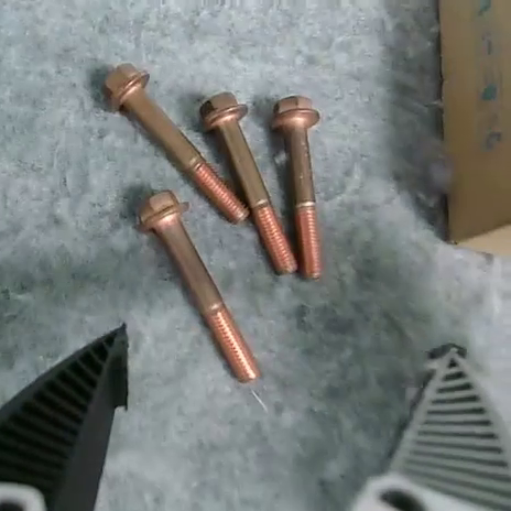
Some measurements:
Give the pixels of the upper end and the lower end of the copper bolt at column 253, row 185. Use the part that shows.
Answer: column 216, row 94 and column 288, row 273
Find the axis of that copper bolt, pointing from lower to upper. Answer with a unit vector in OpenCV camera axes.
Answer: (-0.36, -0.93, 0.04)
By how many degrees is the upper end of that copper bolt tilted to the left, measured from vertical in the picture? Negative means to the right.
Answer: 22
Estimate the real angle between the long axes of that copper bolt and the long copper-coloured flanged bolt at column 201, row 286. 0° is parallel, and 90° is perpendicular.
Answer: 8 degrees.
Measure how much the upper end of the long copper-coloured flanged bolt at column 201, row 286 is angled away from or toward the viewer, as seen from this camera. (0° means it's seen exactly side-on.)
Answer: 0 degrees.
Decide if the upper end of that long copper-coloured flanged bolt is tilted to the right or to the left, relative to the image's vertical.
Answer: Left.
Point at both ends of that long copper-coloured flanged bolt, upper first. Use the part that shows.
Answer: column 152, row 196 and column 252, row 380
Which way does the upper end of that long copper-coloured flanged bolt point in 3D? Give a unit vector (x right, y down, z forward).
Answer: (-0.48, -0.88, 0.00)
